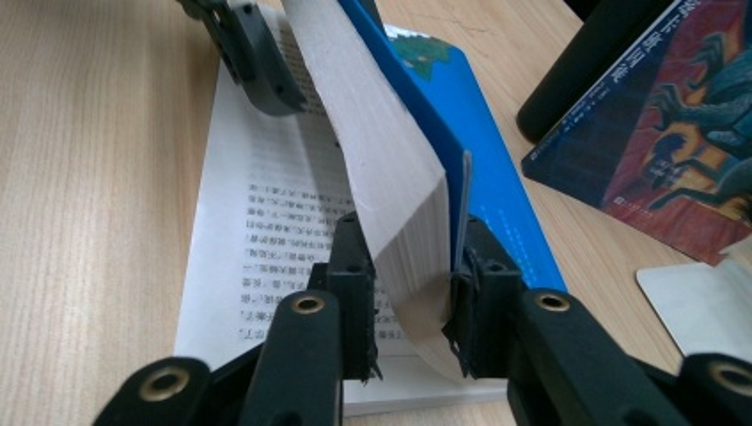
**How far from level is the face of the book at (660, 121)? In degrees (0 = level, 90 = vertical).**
89 degrees

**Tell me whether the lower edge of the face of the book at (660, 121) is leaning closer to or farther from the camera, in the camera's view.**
farther

